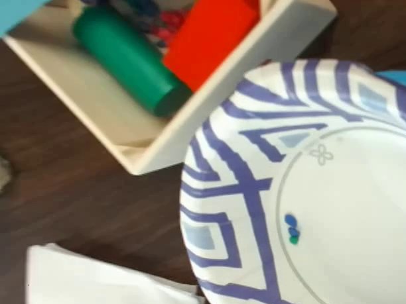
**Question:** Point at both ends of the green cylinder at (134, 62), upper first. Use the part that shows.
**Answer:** (86, 8) and (177, 110)

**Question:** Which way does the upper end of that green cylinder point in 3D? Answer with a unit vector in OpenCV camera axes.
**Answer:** [-0.61, -0.75, 0.26]

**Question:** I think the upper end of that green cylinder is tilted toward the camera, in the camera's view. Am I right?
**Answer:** No.

